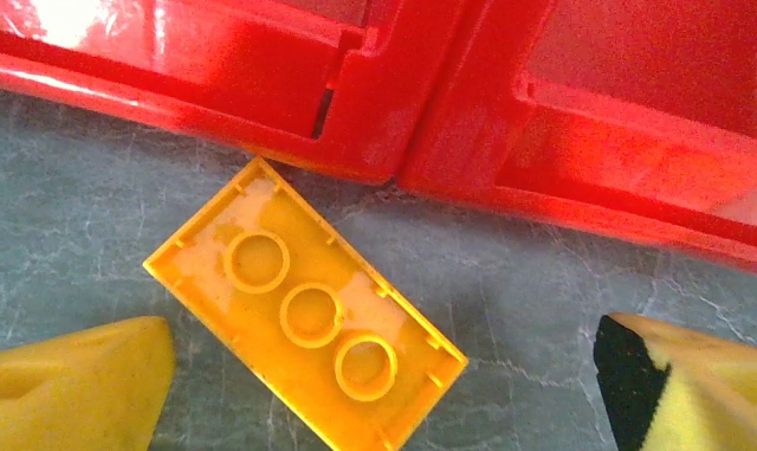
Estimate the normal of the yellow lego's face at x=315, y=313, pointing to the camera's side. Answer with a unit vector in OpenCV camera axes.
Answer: [0.20, -0.05, -0.98]
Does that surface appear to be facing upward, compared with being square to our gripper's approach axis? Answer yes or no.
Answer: Yes.
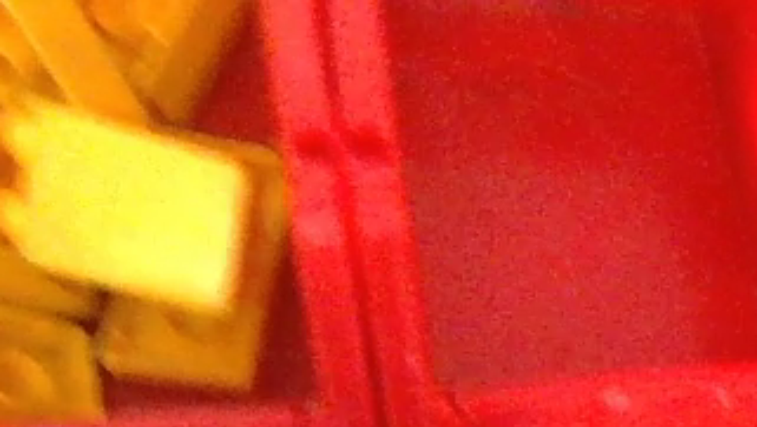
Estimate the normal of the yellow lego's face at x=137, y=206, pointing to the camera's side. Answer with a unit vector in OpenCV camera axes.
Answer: [-0.06, -0.09, -0.99]
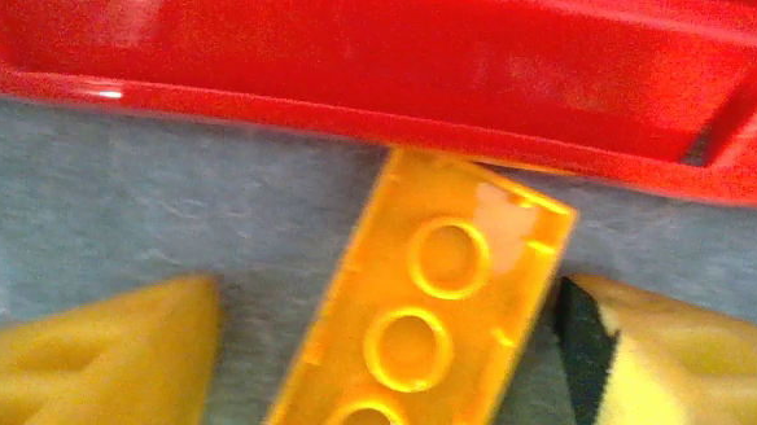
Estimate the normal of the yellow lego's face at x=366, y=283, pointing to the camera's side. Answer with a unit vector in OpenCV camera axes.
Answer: [-0.01, 0.12, -0.99]
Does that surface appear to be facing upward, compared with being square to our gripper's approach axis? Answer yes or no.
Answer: Yes.
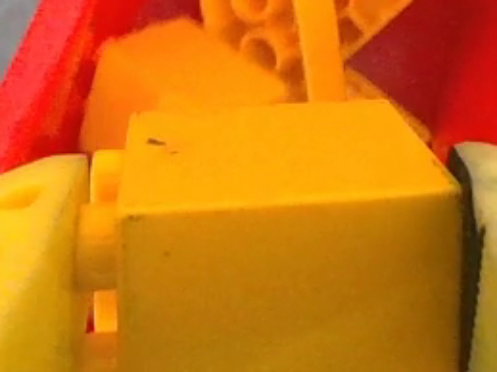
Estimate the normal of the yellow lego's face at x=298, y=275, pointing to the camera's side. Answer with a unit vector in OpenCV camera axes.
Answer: [0.06, 0.42, -0.91]
